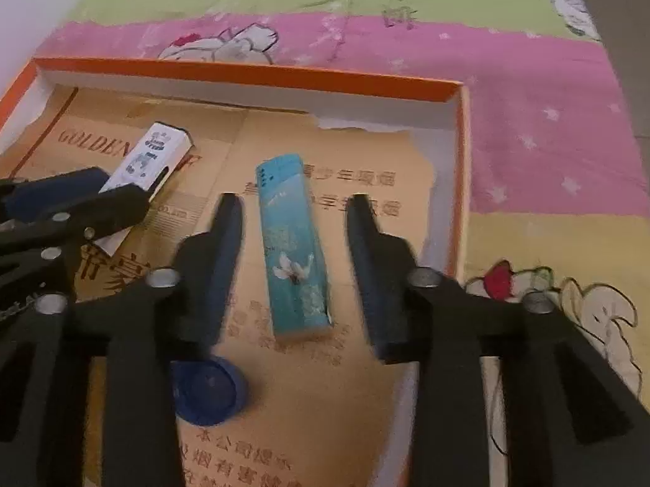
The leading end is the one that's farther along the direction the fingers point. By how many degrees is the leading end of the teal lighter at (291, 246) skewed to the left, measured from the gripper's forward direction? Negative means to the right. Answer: 8
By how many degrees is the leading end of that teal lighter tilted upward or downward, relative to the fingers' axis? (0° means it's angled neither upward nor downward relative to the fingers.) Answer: 31 degrees upward.
